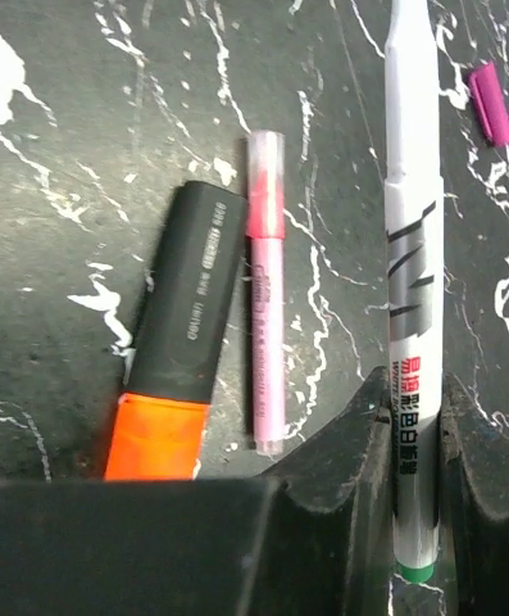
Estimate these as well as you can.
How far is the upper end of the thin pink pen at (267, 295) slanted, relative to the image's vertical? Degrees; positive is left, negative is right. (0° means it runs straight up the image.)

1

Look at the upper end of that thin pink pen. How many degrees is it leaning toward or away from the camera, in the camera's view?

0 degrees

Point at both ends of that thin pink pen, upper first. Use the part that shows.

(264, 131) and (271, 455)

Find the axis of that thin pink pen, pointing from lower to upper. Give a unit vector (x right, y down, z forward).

(-0.02, -1.00, -0.02)

